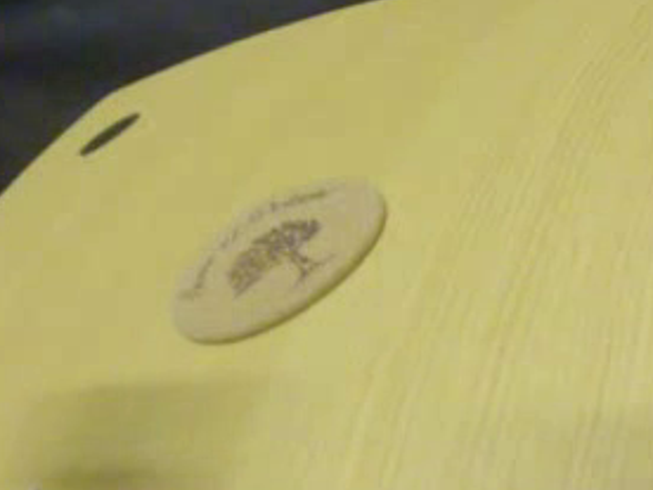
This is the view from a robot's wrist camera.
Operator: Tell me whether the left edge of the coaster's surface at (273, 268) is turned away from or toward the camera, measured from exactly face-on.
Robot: away
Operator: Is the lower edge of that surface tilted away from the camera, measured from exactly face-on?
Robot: no
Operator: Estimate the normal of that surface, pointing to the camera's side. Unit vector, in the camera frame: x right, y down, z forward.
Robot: x=-0.46, y=-0.69, z=-0.56
